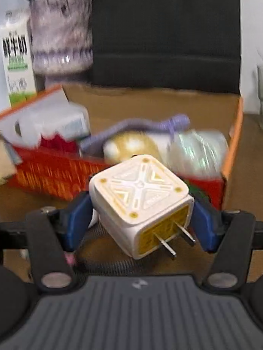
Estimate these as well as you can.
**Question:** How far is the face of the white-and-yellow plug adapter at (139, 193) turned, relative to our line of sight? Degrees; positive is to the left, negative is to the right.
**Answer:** 0

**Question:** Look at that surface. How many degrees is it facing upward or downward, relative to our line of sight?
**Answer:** 39° up.

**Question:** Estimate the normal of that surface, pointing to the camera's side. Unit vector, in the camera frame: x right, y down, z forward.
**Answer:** (-0.02, -0.67, -0.74)

